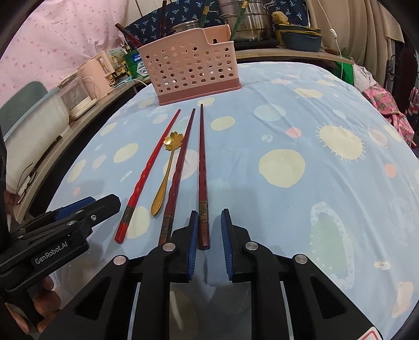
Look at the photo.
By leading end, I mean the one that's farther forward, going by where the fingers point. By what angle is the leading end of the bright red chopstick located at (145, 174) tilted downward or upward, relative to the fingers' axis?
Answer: Up by 36°.
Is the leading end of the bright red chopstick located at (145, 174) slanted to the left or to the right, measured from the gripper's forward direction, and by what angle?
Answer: Right by 9°.
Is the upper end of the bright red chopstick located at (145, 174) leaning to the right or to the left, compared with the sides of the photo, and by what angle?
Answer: Right by 25°.
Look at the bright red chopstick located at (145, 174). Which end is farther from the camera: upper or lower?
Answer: Upper.
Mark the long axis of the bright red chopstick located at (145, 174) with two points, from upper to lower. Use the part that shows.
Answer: (179, 109) and (118, 242)
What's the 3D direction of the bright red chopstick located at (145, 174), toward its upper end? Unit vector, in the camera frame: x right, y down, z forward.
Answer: [0.13, -0.74, 0.66]
